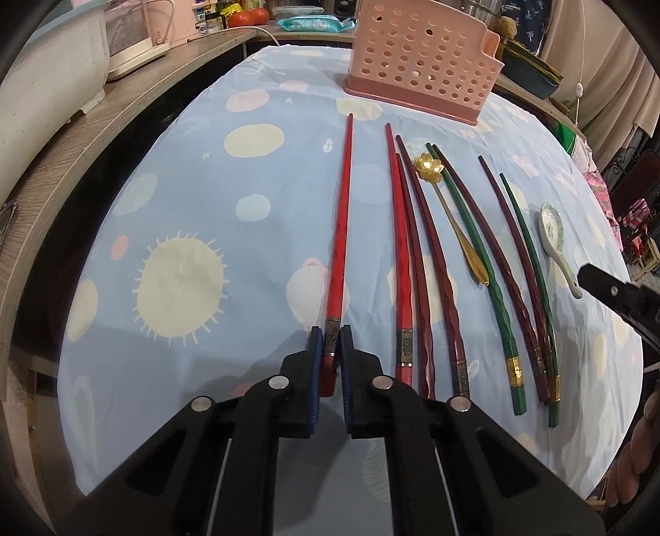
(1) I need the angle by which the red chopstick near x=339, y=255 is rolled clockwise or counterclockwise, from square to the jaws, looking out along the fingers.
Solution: Clockwise by 7 degrees.
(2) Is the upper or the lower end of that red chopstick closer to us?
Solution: The lower end.
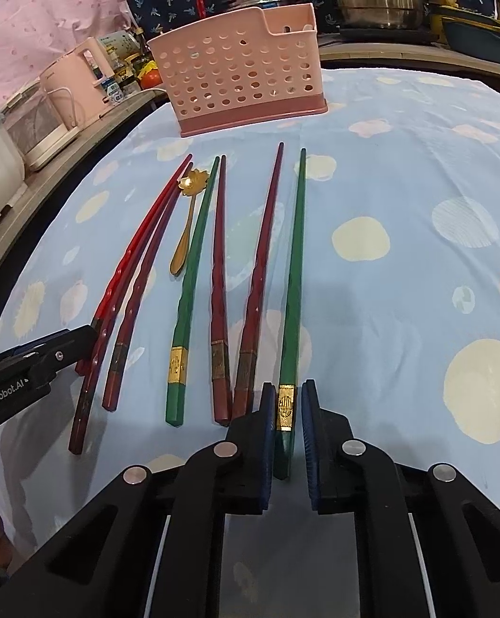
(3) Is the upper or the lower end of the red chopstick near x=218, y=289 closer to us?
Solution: The lower end.
